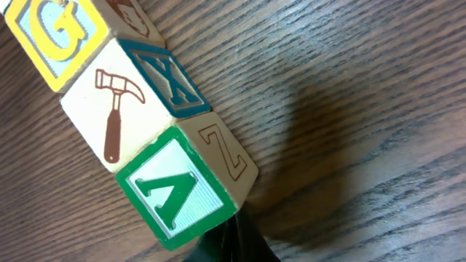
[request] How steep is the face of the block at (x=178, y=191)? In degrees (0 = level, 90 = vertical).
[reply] 1 degree
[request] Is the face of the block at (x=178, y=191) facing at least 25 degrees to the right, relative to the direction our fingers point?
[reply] nope
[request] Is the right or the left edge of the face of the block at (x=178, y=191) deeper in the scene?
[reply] left
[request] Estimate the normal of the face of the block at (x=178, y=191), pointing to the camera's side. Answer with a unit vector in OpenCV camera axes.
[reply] (-0.25, 0.17, -0.95)
